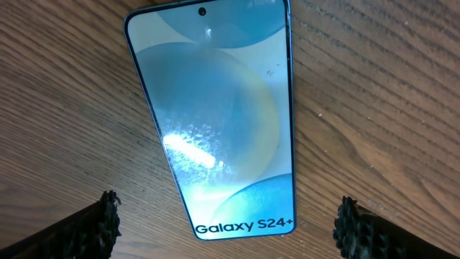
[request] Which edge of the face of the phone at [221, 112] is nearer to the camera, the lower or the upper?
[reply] the upper edge
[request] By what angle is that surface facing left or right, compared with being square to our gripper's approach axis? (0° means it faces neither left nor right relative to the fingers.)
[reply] 1° left
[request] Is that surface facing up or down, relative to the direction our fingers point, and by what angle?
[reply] 2° down
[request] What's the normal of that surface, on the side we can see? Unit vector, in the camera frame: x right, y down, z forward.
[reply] x=-0.03, y=0.47, z=-0.88
